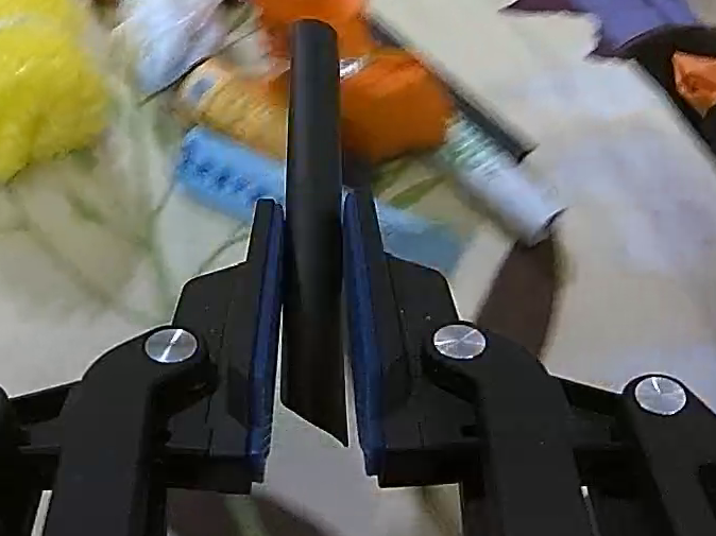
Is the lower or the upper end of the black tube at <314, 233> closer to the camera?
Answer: Lower.
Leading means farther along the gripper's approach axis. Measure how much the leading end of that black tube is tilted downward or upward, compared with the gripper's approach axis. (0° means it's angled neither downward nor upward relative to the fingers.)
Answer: Up by 41 degrees.
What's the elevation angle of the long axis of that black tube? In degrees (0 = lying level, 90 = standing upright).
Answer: 15 degrees.
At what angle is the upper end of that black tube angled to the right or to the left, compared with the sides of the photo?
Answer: Right by 1 degree.
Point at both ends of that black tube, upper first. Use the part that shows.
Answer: <316, 21> and <311, 443>
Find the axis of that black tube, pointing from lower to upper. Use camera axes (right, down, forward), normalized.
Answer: x=-0.02, y=-0.96, z=0.26
